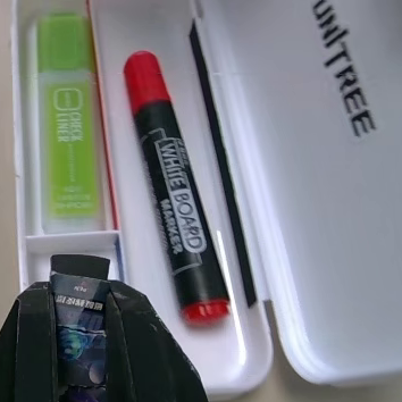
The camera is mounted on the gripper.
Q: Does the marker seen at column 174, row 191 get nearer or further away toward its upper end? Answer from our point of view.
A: Further away
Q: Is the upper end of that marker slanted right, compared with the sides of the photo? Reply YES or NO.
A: NO
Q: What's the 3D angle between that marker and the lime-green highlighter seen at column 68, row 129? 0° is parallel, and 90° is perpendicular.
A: 6°
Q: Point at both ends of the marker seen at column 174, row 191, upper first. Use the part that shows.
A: column 138, row 51 and column 208, row 324
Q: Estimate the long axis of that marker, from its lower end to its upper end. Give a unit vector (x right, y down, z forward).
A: x=-0.25, y=-0.87, z=0.43
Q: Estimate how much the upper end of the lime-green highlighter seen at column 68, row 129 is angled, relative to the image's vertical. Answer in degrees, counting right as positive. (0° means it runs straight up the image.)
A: -2
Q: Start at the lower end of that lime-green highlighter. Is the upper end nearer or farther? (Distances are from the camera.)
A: Farther
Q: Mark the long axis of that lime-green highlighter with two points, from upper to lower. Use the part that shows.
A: column 65, row 13 and column 72, row 232
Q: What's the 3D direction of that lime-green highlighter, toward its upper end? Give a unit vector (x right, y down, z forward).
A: x=-0.14, y=-0.88, z=0.45
